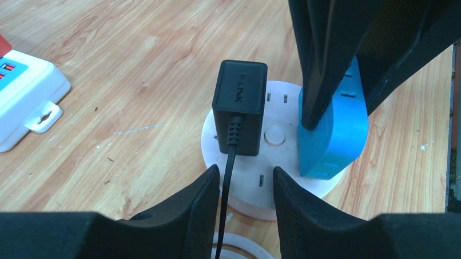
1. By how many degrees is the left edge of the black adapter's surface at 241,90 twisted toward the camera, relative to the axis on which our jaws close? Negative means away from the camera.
-1
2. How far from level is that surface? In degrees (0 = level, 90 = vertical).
4 degrees
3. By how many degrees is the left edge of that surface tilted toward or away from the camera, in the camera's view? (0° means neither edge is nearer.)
away from the camera by 3 degrees
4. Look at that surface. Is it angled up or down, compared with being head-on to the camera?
up
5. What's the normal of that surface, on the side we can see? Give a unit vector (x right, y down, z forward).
(-0.07, -0.48, -0.87)
